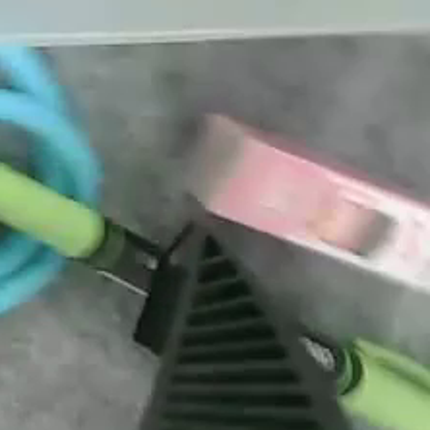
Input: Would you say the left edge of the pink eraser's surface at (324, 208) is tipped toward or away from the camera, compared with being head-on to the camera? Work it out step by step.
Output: Normal (right, down, forward): [0.43, 0.46, -0.78]
Result: toward
